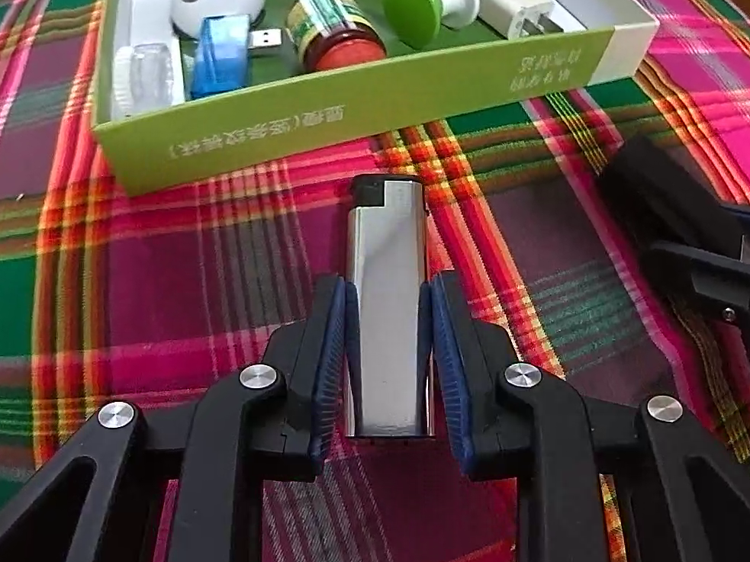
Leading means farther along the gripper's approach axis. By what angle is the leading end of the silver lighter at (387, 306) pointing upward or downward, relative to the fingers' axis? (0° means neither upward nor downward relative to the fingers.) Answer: 42° upward
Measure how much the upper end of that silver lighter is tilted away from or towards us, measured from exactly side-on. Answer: 17° away from us
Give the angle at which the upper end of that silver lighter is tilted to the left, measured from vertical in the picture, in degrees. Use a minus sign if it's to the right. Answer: 0
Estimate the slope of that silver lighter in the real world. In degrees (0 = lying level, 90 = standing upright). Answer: 6°
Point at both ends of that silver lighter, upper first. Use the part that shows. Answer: (387, 174) and (387, 438)
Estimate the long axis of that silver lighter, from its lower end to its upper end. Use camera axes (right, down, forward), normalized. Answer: [0.01, -0.95, 0.32]
